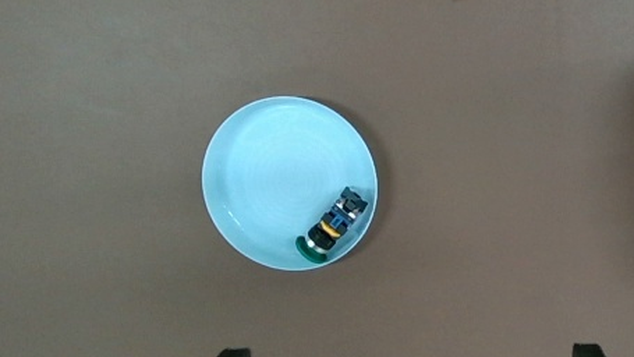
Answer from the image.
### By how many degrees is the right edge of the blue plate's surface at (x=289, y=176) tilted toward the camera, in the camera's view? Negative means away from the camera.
20

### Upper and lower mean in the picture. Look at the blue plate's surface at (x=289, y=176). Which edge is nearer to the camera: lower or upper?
Upper.

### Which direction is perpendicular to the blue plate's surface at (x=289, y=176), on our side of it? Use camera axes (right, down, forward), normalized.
[-0.28, 0.19, -0.94]

